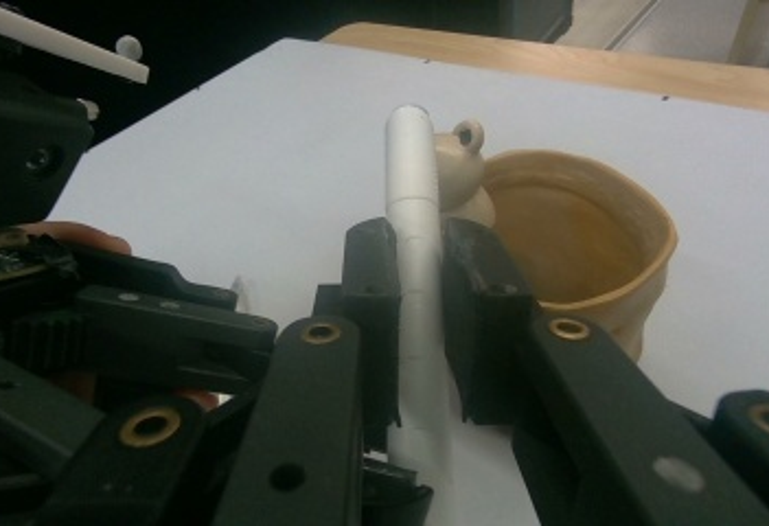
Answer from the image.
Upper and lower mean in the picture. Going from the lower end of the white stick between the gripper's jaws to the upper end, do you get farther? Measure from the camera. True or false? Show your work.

Ends: upper (412, 105); lower (426, 525)
Axis, lower to upper (right, down, forward): x=0.00, y=-0.89, z=0.45
Result: true

